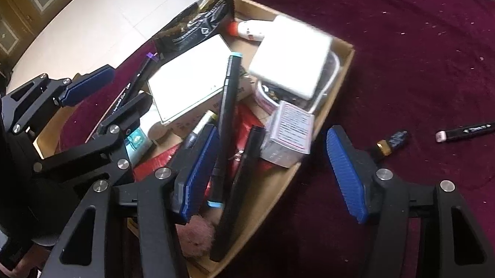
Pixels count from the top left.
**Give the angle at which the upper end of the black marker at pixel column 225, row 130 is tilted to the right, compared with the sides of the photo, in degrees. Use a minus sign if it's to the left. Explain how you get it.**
Ends: upper column 237, row 52; lower column 216, row 208
Result: 8

